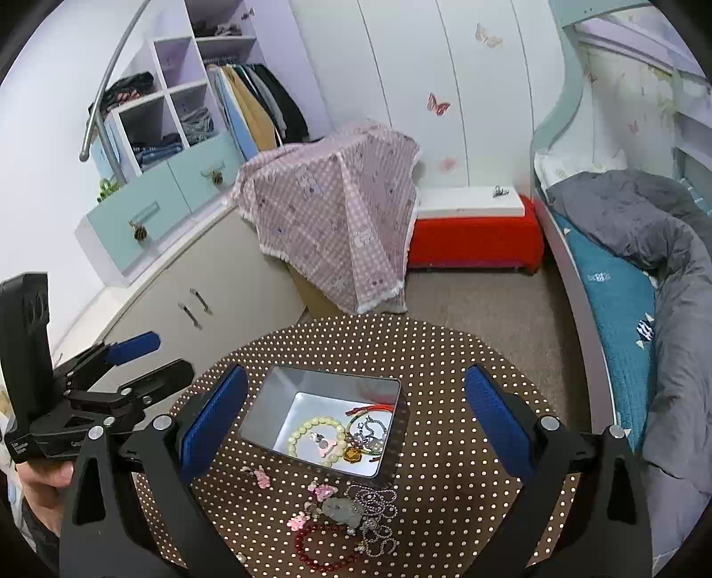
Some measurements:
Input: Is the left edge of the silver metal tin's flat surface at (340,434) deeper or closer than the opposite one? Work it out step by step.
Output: Normal (right, down, forward): [-0.27, -0.74, -0.62]
Result: Deeper.
